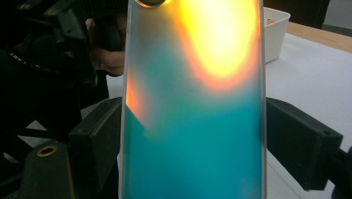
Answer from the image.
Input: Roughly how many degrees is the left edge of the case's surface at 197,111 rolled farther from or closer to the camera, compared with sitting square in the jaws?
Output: farther by 2°
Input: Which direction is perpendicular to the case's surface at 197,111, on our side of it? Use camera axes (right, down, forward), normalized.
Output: x=-0.03, y=-0.07, z=-1.00
